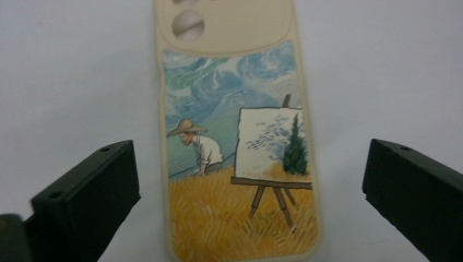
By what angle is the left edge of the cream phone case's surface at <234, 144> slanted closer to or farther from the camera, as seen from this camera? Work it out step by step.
Normal (right, down, forward): x=0.03, y=-0.17, z=-0.99
Result: 2 degrees closer.
